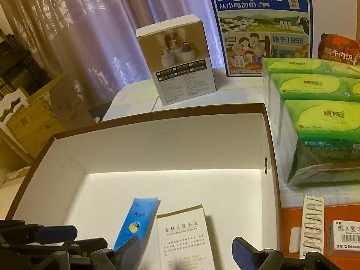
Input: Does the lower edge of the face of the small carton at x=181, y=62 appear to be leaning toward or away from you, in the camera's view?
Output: Away
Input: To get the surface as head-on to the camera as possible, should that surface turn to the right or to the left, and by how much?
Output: Turn it 9 degrees left
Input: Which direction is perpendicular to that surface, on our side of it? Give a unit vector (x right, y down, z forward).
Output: x=0.14, y=0.62, z=-0.77
